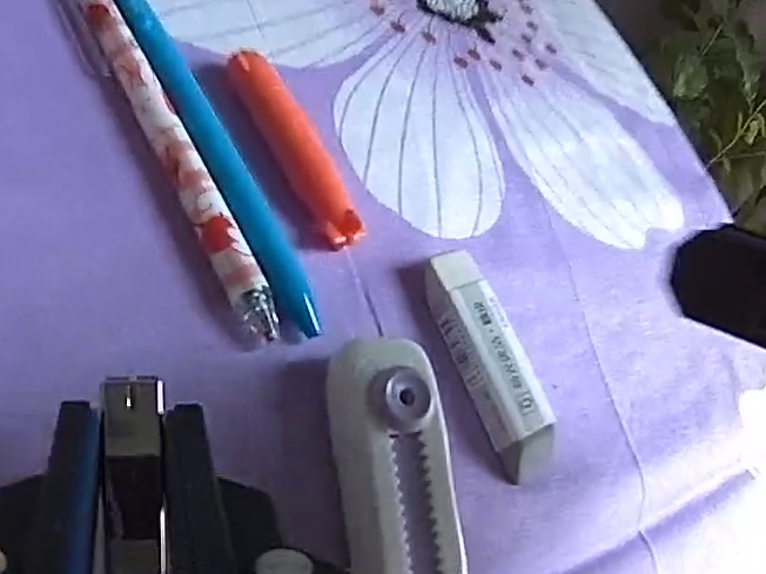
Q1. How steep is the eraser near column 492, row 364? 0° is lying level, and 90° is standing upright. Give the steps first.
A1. Ends: upper column 440, row 254; lower column 539, row 475
Axis, lower to upper (right, down, forward): (-0.41, -0.87, 0.29)
Up: (0.44, -0.46, -0.77)
Result: 0 degrees

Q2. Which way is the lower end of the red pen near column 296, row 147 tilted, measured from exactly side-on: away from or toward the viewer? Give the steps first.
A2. Ends: lower column 351, row 244; upper column 239, row 51
Axis, upper to lower (right, down, forward): (0.47, 0.85, -0.22)
Result: toward

